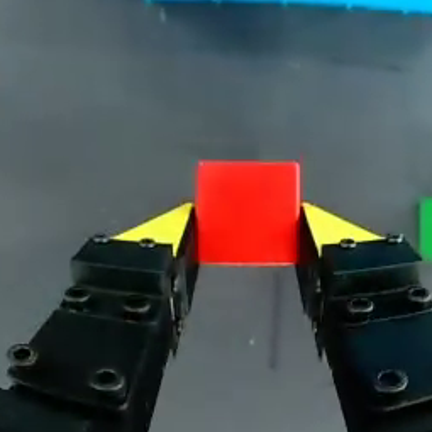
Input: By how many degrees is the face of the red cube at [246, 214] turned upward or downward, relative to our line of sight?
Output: 6° down
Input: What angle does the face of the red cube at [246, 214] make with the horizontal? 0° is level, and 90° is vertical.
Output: 7°
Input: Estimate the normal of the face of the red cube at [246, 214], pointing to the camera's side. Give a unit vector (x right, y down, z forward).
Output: (-0.11, 0.12, -0.99)
